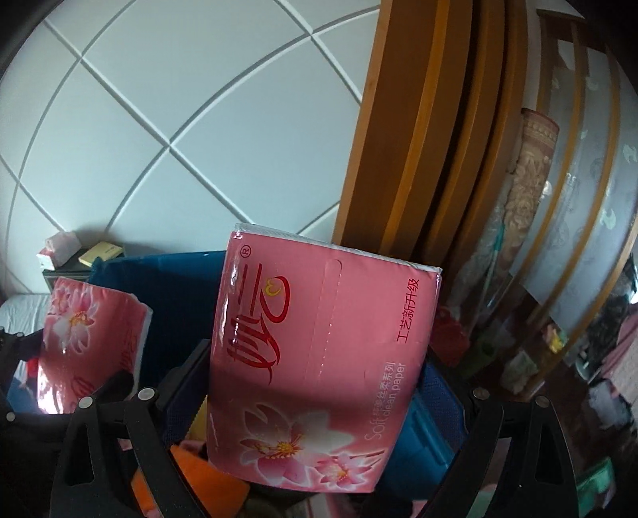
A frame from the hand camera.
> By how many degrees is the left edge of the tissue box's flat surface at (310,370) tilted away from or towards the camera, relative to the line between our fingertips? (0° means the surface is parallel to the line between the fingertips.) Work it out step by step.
Normal (right, down, forward): [0.04, -0.09, -1.00]
Line between the fingertips: [1.00, 0.00, 0.02]
Result: Towards the camera by 1°.
